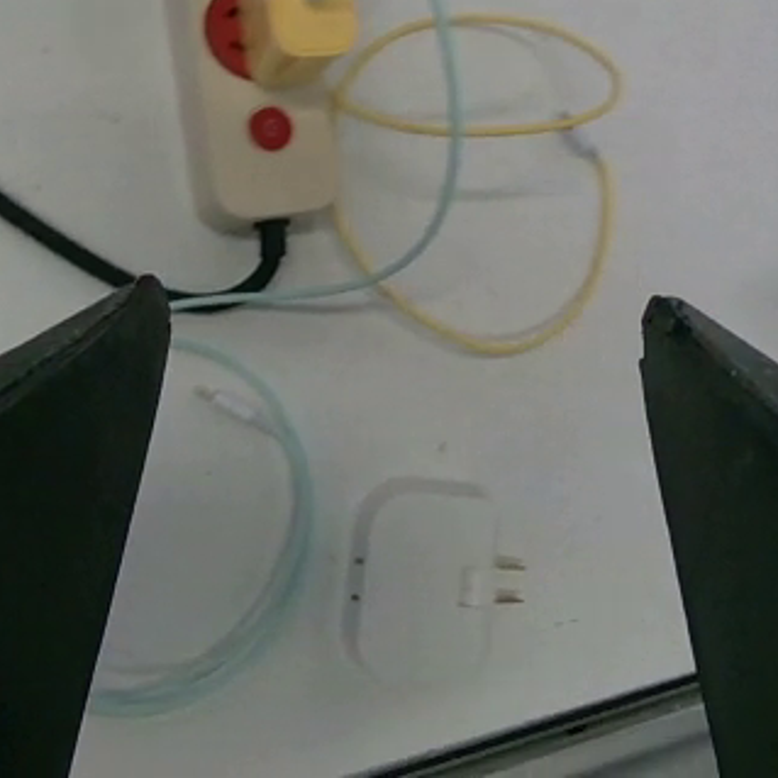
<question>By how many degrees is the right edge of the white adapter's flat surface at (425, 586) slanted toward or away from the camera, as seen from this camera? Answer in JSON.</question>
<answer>{"direction": "away", "degrees": 25}</answer>
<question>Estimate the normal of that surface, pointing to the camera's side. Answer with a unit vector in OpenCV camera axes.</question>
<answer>(0.39, 0.02, -0.92)</answer>
